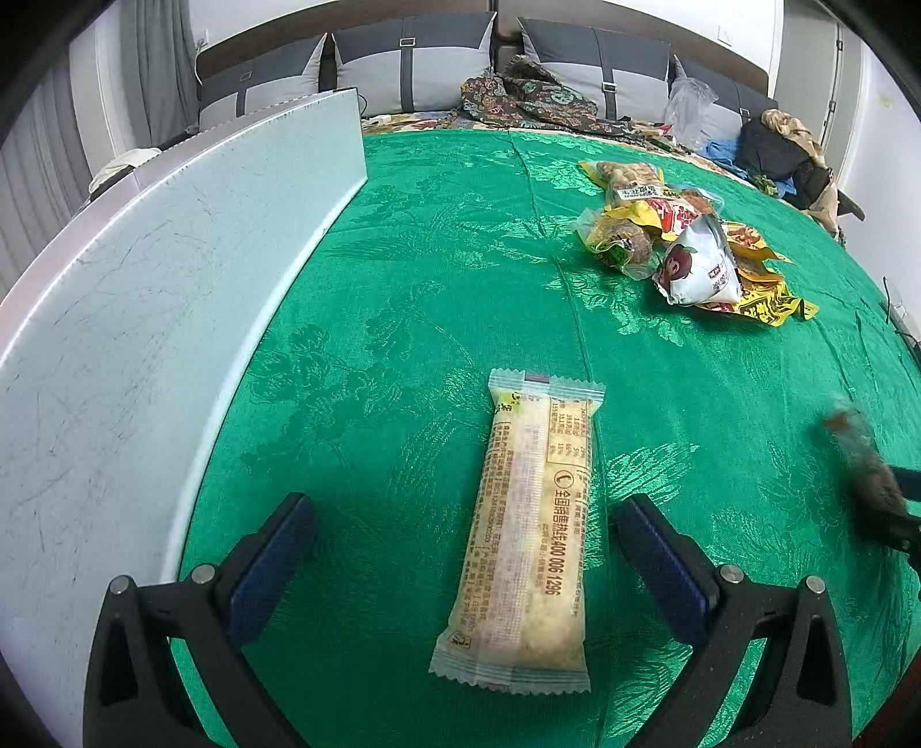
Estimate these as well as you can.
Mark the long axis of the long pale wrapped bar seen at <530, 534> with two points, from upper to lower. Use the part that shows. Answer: <549, 372> and <499, 691>
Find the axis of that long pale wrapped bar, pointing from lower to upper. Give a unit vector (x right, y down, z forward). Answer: [0.21, -0.78, 0.58]
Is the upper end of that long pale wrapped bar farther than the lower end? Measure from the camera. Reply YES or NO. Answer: YES
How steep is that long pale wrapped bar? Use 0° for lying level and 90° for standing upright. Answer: 2°
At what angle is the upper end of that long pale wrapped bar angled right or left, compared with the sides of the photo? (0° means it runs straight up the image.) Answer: right by 9°
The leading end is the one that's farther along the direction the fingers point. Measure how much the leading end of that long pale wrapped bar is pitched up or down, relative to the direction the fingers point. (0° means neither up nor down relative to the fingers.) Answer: up by 42°
